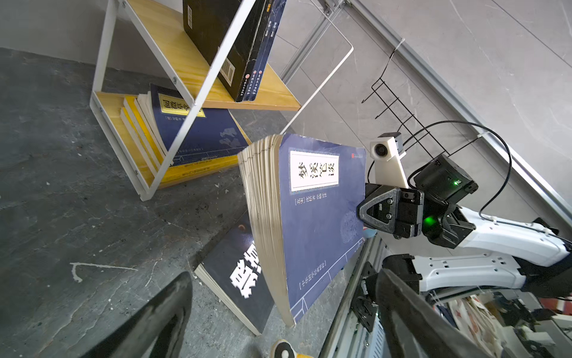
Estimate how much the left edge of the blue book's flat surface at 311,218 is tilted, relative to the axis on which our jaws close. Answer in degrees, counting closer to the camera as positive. 48
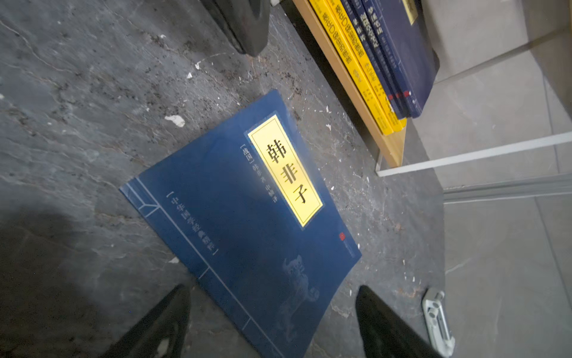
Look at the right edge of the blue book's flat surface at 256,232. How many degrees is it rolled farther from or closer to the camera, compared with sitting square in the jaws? 34 degrees farther
